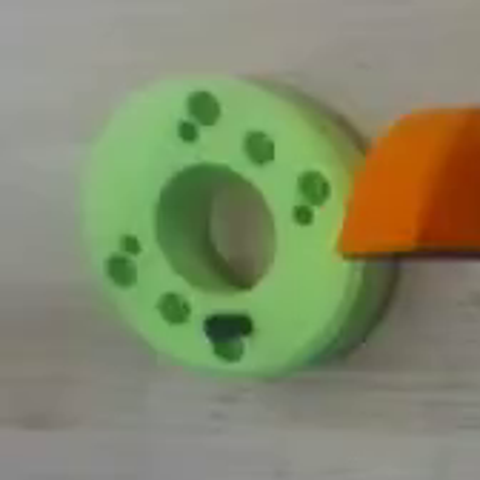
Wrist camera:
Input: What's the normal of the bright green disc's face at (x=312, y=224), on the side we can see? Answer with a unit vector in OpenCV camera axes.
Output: x=-0.61, y=0.01, z=-0.79
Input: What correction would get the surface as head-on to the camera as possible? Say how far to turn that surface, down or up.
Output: 0 degrees.
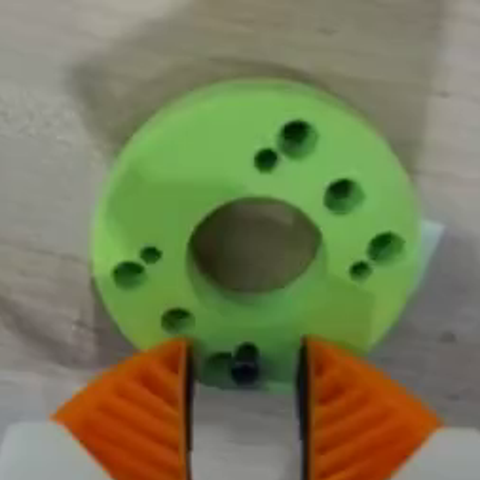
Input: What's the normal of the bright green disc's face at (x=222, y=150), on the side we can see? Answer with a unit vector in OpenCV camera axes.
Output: x=-0.01, y=0.38, z=-0.93
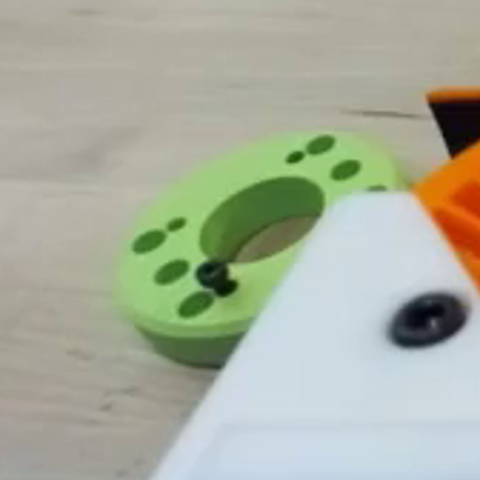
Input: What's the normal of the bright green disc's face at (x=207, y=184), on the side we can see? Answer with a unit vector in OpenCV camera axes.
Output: x=-0.39, y=-0.66, z=-0.64
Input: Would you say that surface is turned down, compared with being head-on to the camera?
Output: Nope.
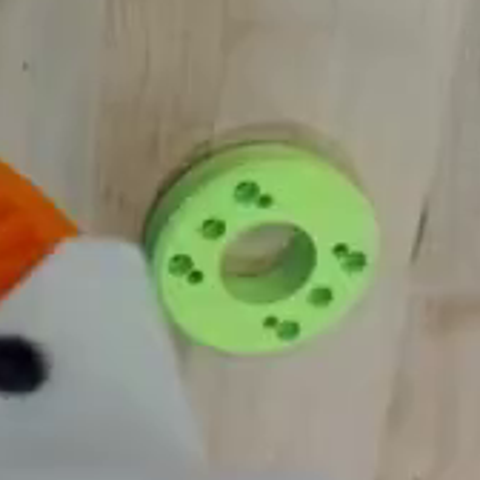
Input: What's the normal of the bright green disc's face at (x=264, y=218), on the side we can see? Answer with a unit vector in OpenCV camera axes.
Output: x=0.36, y=0.48, z=-0.80
